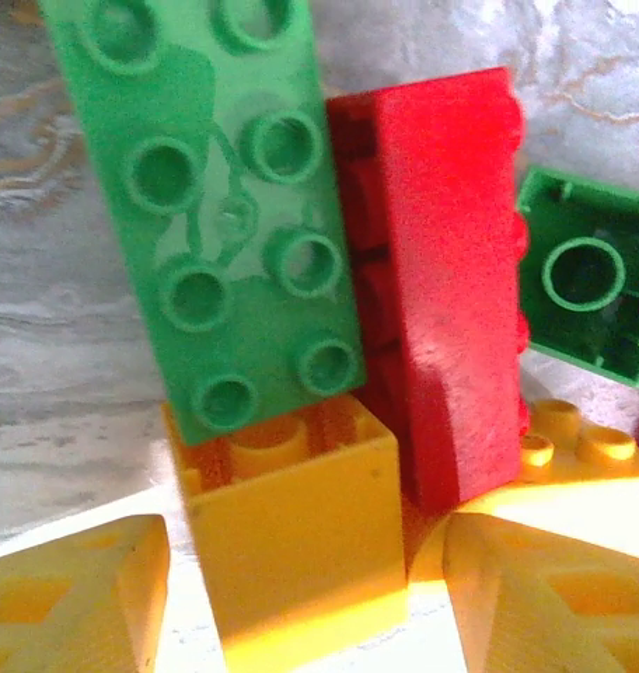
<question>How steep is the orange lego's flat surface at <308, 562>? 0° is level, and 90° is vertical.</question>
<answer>3 degrees</answer>
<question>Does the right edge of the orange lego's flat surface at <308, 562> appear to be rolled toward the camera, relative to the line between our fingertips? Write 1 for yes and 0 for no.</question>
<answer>0</answer>
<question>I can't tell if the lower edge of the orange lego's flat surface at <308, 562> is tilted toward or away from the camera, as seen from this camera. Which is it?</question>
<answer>away</answer>
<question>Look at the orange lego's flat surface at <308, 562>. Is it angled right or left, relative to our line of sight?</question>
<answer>right</answer>
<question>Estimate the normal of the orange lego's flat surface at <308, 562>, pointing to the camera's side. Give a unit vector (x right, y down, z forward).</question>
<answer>[0.32, 0.31, -0.90]</answer>
